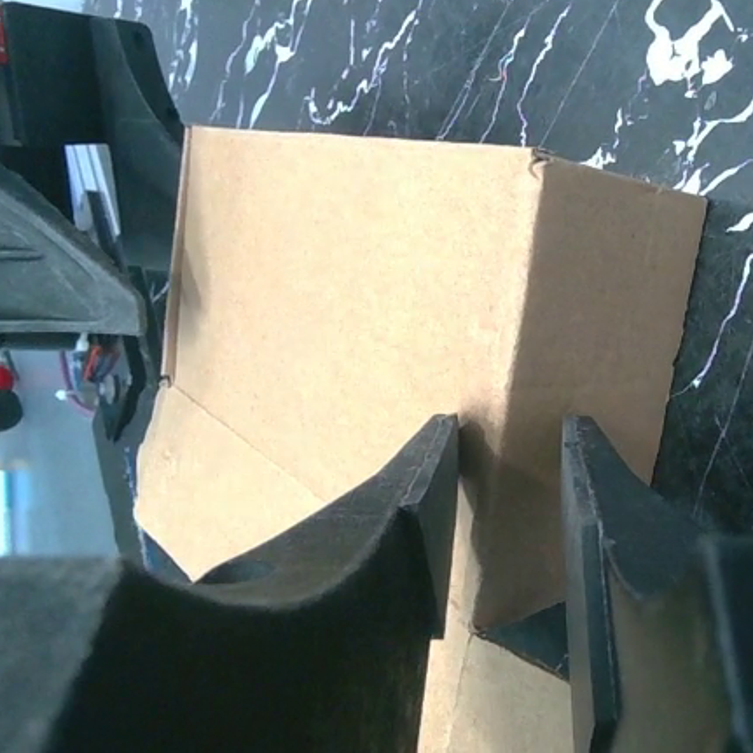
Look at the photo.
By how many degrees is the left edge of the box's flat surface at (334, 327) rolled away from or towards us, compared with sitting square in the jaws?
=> 45° away from us
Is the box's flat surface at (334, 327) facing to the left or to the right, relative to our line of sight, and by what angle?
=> 60° to the left
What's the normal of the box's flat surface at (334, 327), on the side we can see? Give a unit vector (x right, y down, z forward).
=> (-0.84, 0.00, -0.54)
